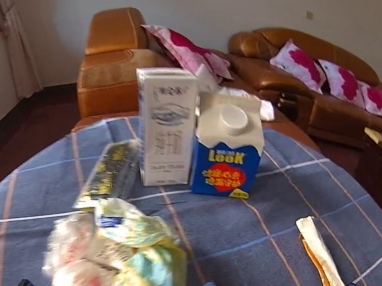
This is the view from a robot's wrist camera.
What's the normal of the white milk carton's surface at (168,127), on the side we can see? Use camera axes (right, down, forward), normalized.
[0.21, 0.48, -0.85]
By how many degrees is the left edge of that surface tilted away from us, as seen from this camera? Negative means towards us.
-9
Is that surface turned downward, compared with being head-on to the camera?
yes
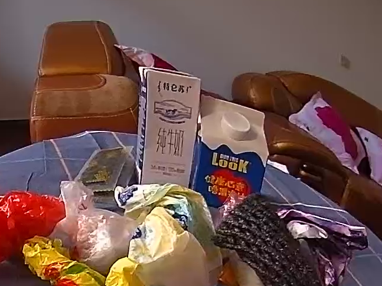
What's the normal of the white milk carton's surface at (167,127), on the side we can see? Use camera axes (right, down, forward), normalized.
[0.27, 0.28, -0.92]
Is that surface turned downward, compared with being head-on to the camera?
yes
